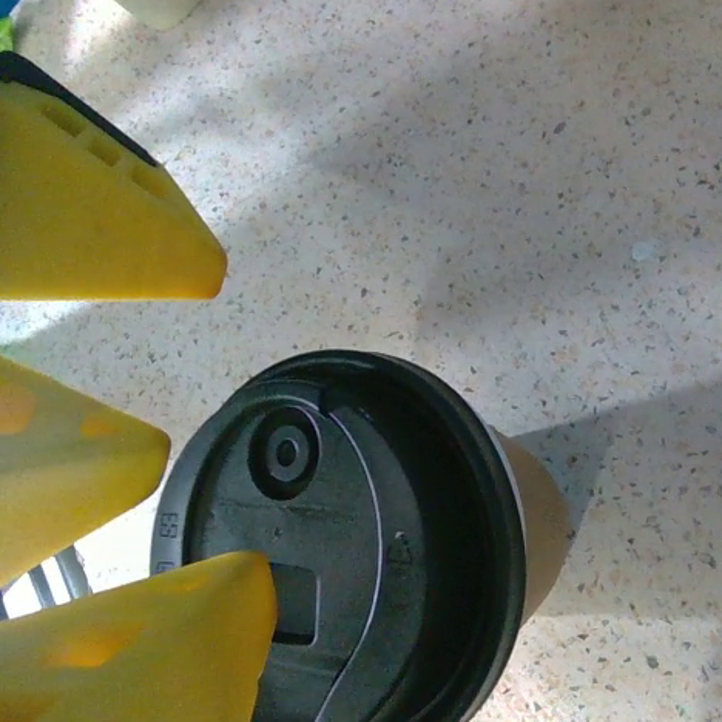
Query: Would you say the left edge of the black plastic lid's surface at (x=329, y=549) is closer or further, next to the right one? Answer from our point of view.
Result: Further
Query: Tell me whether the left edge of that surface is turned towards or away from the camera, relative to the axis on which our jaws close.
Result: Away from the camera
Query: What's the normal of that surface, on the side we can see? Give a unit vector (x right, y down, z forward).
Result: (-0.57, -0.18, -0.80)
